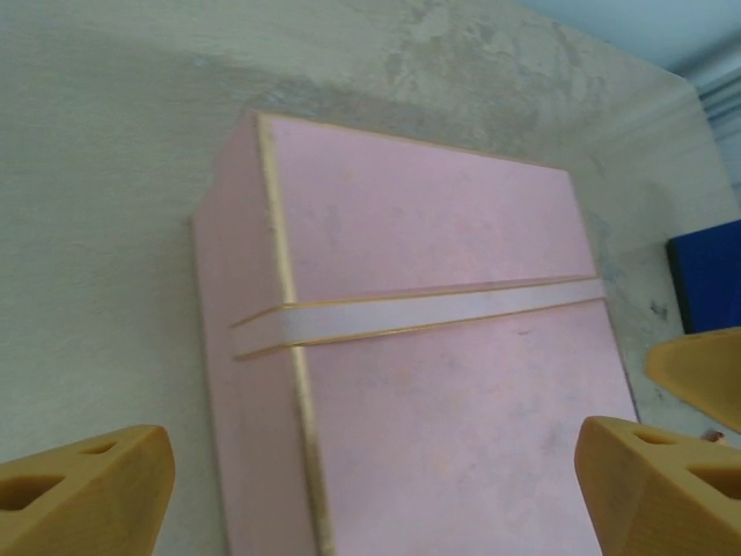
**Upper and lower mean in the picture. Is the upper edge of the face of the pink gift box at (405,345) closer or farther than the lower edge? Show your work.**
Normal (right, down, forward): (0.56, -0.24, -0.79)
Result: farther

